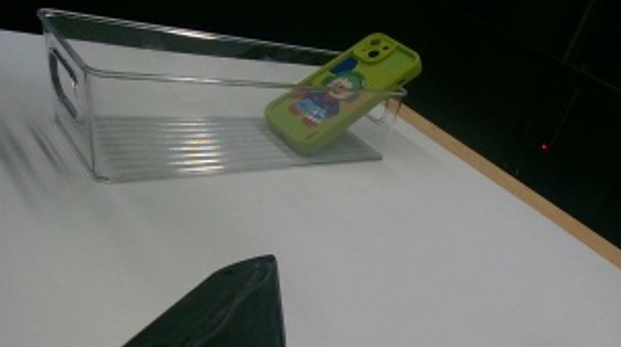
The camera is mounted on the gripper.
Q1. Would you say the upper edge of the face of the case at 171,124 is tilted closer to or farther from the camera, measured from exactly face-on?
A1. Closer

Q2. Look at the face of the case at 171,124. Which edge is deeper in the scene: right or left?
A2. Right

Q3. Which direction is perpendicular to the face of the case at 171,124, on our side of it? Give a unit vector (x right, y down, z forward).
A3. [0.51, 0.65, -0.57]

